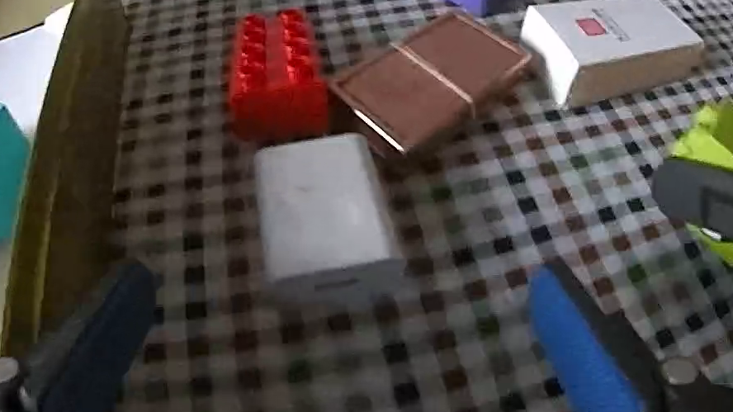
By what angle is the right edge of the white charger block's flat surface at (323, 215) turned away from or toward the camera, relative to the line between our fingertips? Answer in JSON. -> {"direction": "toward", "degrees": 5}
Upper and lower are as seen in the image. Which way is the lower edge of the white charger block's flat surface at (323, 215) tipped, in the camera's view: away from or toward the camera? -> Toward
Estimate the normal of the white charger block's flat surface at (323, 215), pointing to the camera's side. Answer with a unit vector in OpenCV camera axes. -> x=-0.03, y=-0.55, z=-0.83
